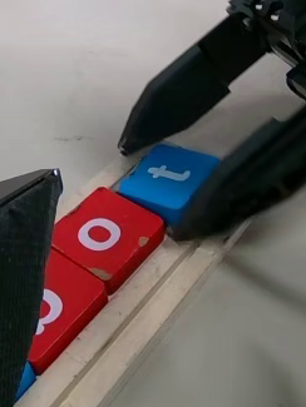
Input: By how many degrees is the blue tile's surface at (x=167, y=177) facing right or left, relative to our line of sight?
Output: left by 11°
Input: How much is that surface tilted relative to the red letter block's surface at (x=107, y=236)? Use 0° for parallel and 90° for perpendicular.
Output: 7°
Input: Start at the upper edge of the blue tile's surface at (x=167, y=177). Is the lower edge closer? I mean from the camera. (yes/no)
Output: yes
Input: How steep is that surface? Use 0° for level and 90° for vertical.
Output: 6°
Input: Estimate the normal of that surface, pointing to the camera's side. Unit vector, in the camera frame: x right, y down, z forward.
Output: [-0.15, -0.72, -0.68]
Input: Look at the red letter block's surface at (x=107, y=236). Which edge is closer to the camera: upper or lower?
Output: lower
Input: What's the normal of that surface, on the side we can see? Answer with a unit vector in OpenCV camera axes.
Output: [-0.04, -0.69, -0.72]
